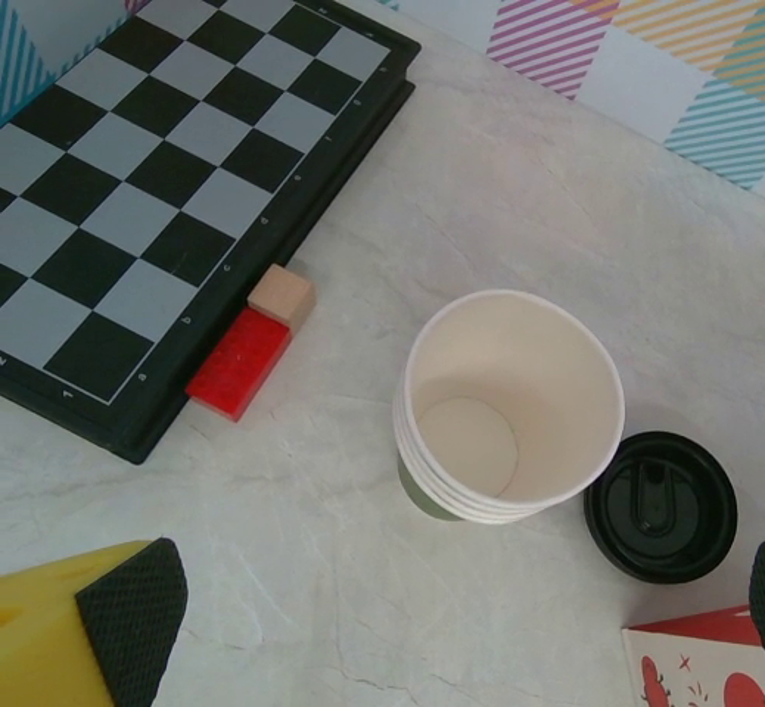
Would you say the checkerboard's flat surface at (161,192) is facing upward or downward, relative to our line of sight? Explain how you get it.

Normal (right, down, forward): x=0.07, y=-0.38, z=-0.92
Result: up

